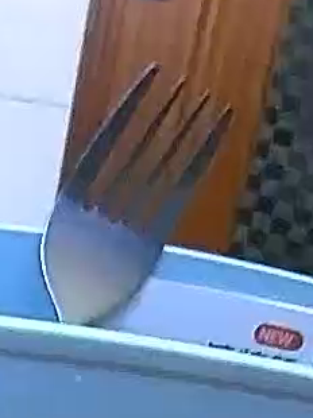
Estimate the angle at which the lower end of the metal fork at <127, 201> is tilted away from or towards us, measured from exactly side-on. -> towards by 1 deg
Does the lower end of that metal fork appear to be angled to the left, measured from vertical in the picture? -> yes
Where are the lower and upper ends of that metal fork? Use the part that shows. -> <57, 317> and <200, 88>
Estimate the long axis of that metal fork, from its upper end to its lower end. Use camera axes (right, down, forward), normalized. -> (-0.52, 0.86, -0.02)
